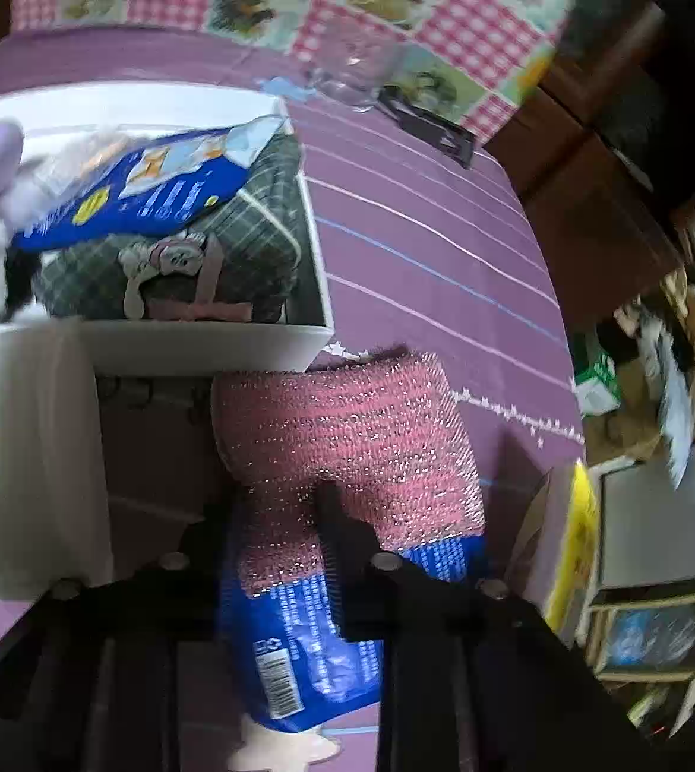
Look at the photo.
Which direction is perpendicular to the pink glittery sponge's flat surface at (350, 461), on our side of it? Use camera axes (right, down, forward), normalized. (0.28, -0.34, -0.90)
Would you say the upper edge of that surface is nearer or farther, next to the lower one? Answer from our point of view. Farther
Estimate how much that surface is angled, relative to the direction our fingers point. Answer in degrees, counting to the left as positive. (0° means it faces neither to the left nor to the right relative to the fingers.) -6
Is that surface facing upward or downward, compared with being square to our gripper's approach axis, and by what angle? Up by 33 degrees
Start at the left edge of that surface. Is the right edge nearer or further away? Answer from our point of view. Further away
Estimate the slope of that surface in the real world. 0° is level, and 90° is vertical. 10 degrees
